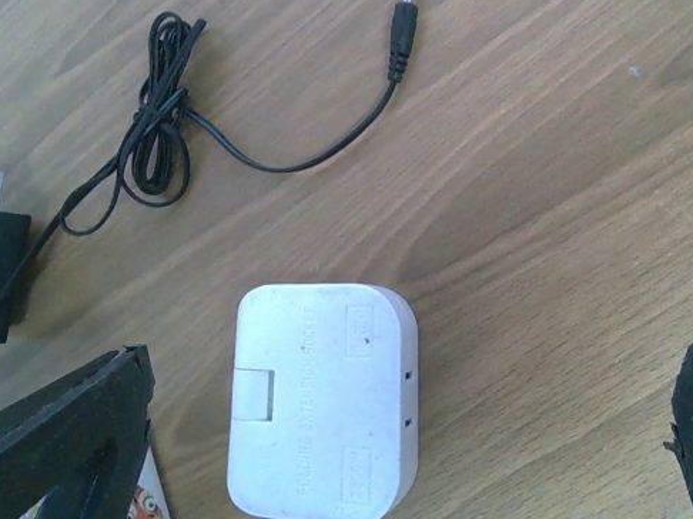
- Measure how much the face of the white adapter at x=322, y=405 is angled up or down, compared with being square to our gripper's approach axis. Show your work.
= Normal (right, down, forward): [-0.39, -0.09, -0.92]
Fingers: [0.09, -0.55, 0.83]
Result: Up by 39 deg
